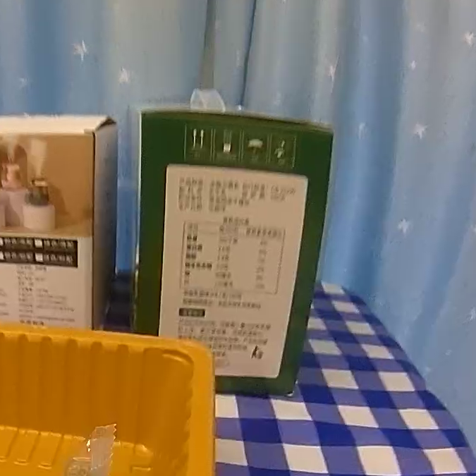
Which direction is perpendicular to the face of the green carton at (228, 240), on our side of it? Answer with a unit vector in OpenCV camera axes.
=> [0.19, 0.27, -0.94]
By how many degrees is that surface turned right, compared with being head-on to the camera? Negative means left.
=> 10
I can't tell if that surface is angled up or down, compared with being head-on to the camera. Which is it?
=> Down
